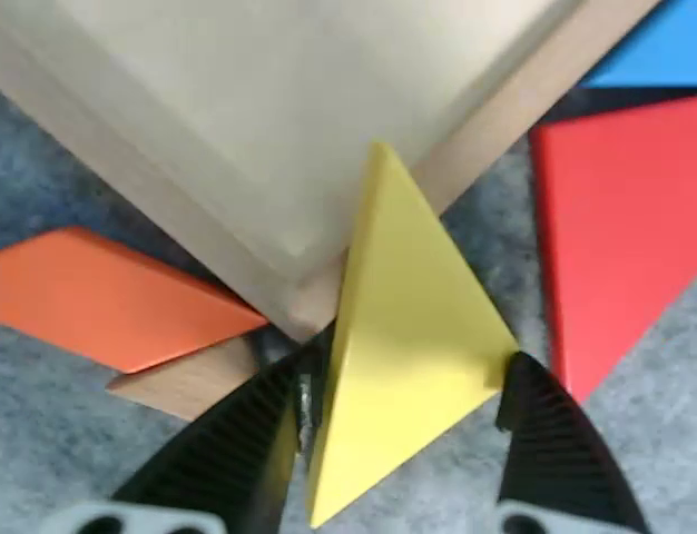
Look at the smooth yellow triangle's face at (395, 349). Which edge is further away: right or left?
The right edge
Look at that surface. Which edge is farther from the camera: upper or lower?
The lower edge
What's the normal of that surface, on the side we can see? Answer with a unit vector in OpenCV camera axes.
x=0.16, y=0.42, z=-0.89
